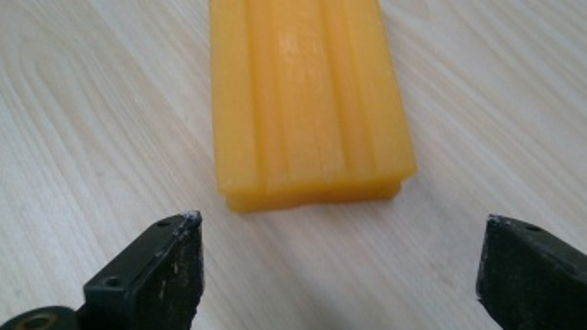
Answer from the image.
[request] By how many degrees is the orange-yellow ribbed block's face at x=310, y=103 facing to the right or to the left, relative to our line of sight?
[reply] Right by 4 degrees.
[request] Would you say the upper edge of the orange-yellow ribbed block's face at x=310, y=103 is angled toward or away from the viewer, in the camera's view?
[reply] Away.
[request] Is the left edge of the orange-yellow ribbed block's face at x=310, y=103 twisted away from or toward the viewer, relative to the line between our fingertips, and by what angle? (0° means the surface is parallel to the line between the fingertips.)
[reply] Toward by 2 degrees.
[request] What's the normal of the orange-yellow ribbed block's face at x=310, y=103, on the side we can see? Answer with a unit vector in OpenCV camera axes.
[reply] [0.01, -0.38, -0.92]
